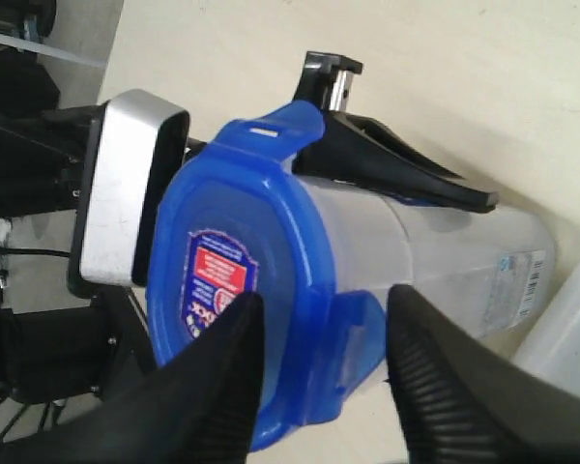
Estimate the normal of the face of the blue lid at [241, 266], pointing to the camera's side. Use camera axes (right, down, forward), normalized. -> (-0.75, 0.04, -0.66)
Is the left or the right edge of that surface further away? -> Left.
